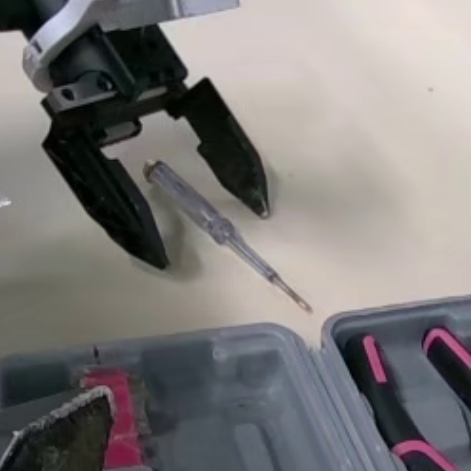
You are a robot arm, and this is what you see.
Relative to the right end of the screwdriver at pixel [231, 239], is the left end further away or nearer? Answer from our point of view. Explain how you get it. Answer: Ends: left [148, 162]; right [310, 312]
Axis, right to left (right, down, forward): (-0.58, -0.52, 0.63)
Result: further away
